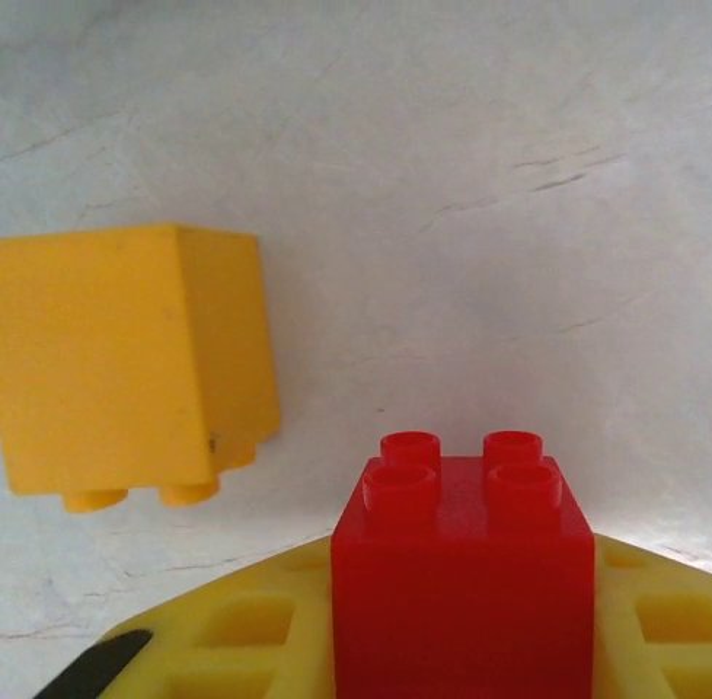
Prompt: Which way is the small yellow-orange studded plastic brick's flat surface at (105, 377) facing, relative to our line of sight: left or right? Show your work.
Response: Normal (right, down, forward): x=-0.18, y=0.14, z=-0.97
Result: left

